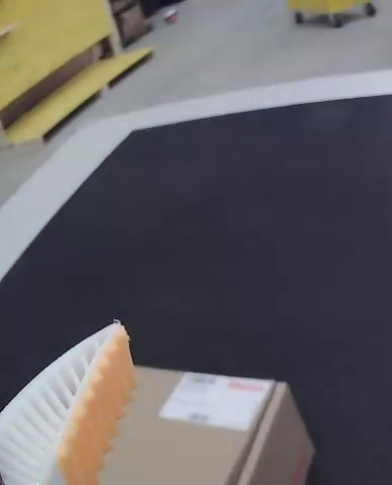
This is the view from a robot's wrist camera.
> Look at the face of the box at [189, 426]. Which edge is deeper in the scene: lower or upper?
the upper edge
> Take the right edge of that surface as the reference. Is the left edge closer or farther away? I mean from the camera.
farther away
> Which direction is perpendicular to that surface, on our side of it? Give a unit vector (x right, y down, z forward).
x=-0.34, y=-0.81, z=-0.48
